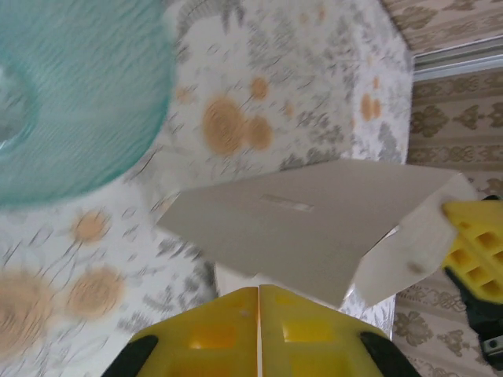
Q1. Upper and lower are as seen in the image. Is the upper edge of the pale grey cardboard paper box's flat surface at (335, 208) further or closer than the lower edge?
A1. further

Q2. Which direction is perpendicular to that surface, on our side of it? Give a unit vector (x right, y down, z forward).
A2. (-0.02, -0.97, -0.25)

